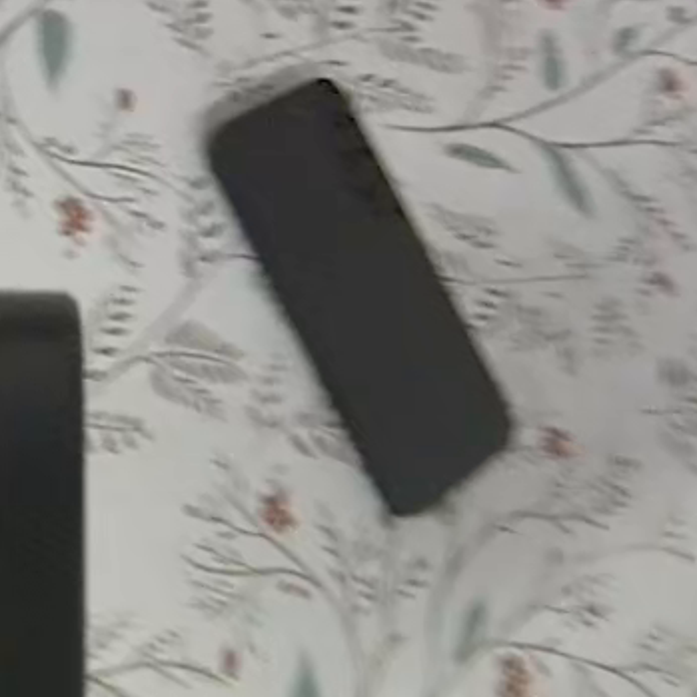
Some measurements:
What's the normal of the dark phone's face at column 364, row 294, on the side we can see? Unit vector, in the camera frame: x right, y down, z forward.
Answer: x=0.62, y=-0.26, z=-0.74
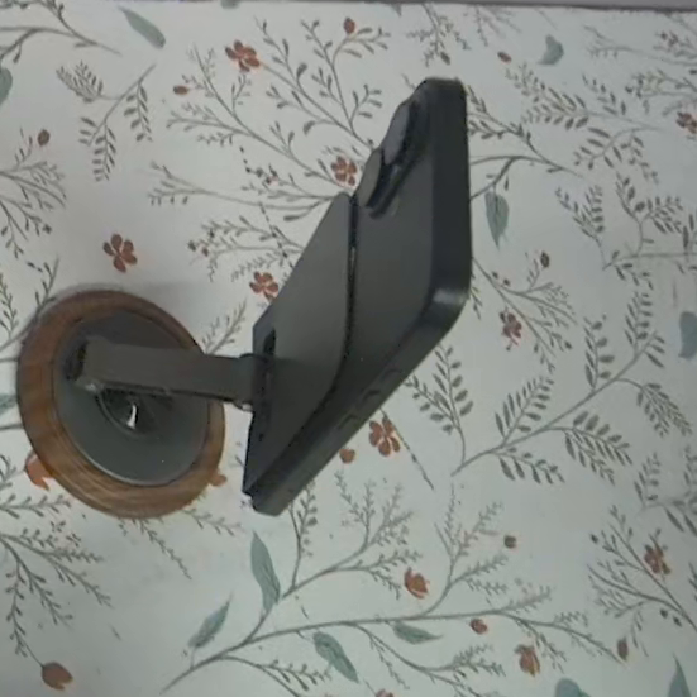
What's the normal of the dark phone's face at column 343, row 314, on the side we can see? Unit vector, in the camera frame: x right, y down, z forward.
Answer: x=-0.94, y=-0.17, z=-0.31
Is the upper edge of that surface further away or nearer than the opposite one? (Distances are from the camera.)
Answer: further away
